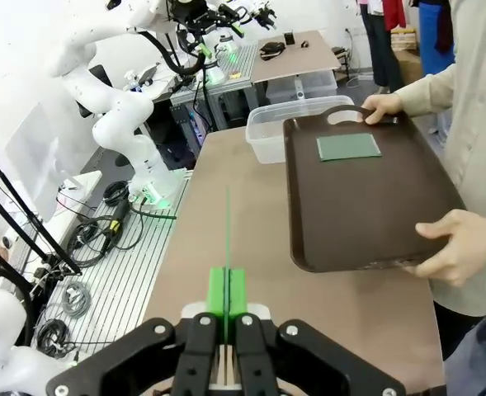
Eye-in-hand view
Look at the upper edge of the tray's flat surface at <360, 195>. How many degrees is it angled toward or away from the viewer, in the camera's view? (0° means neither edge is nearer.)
Away by 46°
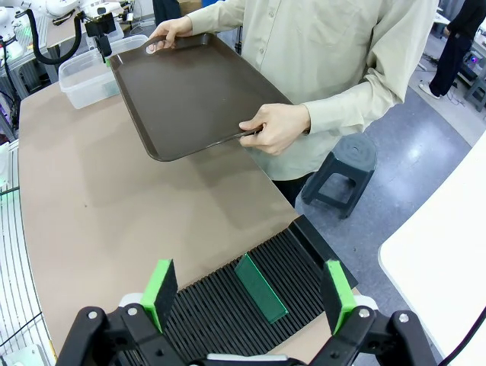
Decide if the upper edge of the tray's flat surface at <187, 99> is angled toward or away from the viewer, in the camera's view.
Away
